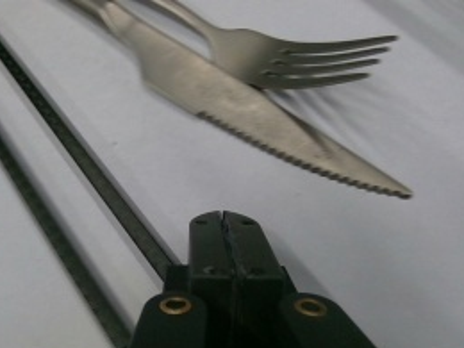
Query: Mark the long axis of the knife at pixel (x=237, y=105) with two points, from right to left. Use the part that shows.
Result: (x=402, y=207) and (x=69, y=2)
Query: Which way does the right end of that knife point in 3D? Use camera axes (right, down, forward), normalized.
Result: x=0.79, y=0.55, z=-0.27
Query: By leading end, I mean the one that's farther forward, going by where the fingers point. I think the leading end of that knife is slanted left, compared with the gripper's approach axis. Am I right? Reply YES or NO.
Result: YES
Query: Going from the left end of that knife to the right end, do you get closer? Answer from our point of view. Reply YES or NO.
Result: YES
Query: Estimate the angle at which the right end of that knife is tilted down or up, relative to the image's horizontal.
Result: down by 32°
